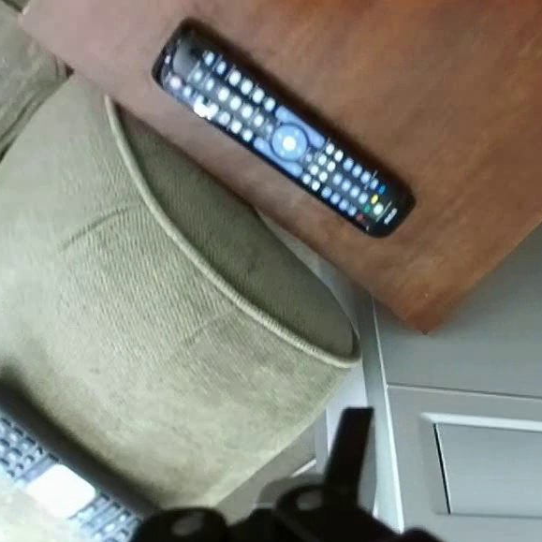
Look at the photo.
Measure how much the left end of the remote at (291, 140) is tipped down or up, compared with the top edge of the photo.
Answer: up by 37°
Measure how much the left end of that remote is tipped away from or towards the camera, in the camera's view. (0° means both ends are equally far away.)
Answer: towards by 10°
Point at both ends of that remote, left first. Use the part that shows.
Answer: (166, 45) and (401, 223)
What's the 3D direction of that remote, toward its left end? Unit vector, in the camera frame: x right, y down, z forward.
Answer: x=-0.82, y=-0.52, z=-0.24
